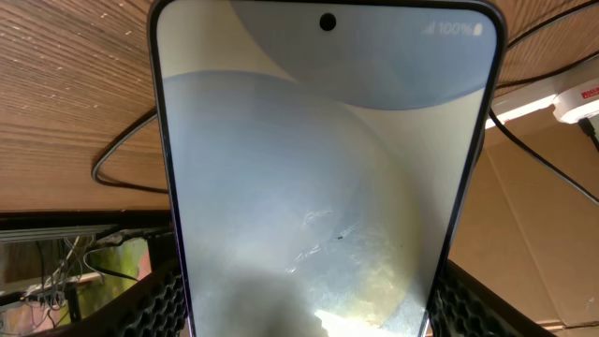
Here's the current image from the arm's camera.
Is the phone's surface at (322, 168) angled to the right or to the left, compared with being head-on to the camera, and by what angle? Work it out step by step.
Normal (right, down, forward): [-0.10, 0.38, -0.92]
Result: Left by 2°

